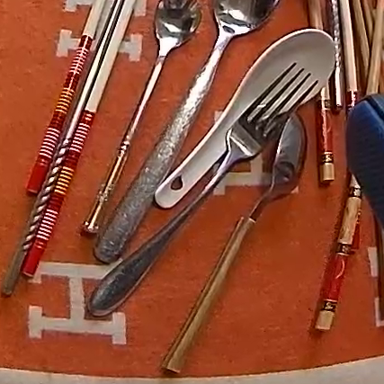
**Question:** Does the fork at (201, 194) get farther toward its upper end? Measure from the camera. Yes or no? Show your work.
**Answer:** Ends: upper (303, 66); lower (88, 313)
Axis, lower to upper (right, down, forward): (0.64, -0.75, 0.16)
Result: yes

